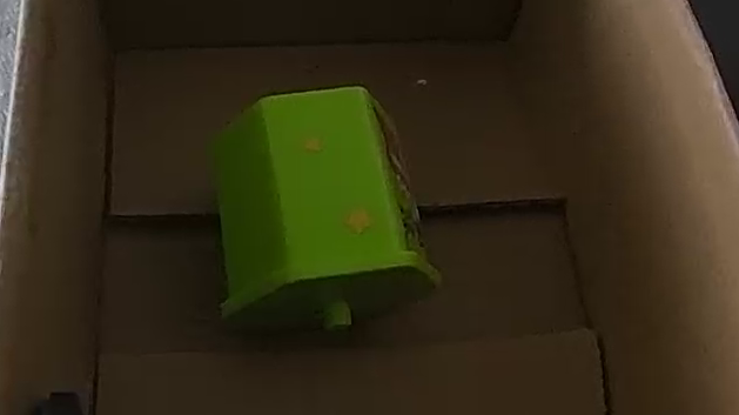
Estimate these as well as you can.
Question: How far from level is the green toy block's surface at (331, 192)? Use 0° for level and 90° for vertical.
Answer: 9 degrees

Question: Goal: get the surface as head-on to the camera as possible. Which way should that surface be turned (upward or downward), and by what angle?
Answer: turn it 29 degrees down

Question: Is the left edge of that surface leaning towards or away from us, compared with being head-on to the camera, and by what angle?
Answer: 9 degrees towards

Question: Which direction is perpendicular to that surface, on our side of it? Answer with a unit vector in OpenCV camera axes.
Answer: [0.17, -0.46, -0.87]

